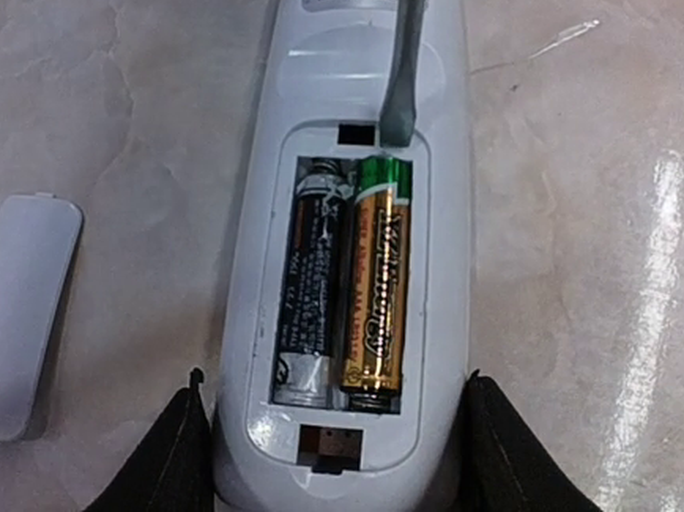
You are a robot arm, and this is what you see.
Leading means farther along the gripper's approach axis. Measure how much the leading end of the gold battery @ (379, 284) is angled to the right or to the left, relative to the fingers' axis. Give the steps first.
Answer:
Ends: upper (387, 157); lower (369, 410)
Axis, lower to upper (right, down, forward): (0.09, -0.96, 0.25)
Fingers: (-0.03, -0.62, 0.78)
Result: 8° right
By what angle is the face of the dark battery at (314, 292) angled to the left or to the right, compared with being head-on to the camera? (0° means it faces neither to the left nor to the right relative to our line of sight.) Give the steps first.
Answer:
Normal (right, down, forward): (-0.08, -0.26, -0.96)
Result: 7° left
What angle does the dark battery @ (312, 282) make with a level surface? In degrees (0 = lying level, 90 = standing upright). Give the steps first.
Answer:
Ends: upper (323, 158); lower (300, 406)
Axis, lower to upper (right, down, forward): (0.07, -0.96, 0.25)
Up: (-0.10, -0.26, -0.96)
Result: 0°
